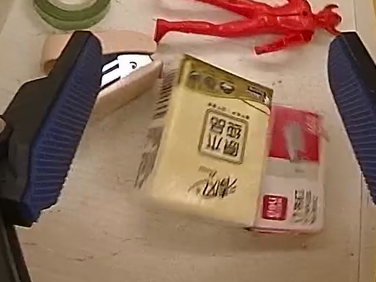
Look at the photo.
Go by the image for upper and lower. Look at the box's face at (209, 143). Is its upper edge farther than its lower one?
Yes
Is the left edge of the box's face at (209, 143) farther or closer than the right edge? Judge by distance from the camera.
Closer
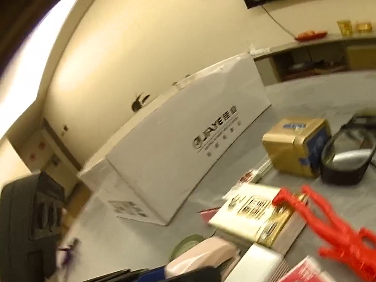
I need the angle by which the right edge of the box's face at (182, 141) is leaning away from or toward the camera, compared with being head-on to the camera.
Away by 35°
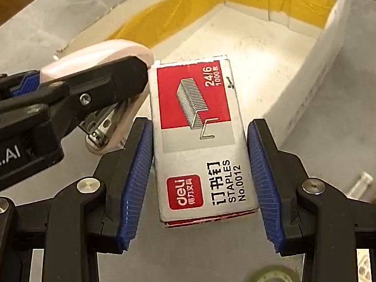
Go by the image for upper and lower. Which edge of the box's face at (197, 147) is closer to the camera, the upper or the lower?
Lower
